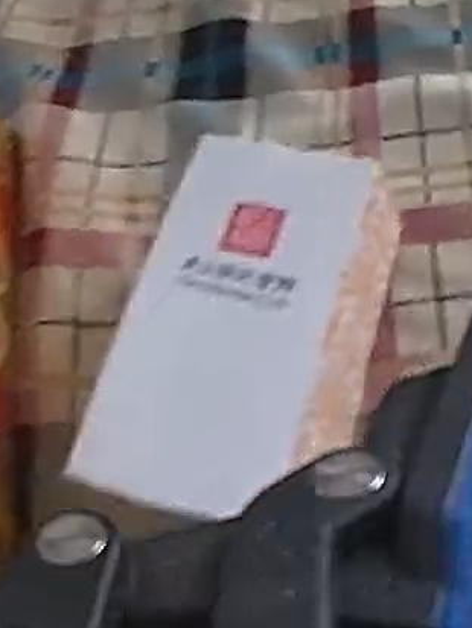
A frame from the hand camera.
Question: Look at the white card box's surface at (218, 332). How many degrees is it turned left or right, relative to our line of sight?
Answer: 21° left

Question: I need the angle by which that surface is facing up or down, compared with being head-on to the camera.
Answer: 25° up

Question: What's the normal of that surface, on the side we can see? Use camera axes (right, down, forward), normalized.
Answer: (-0.31, -0.42, -0.86)

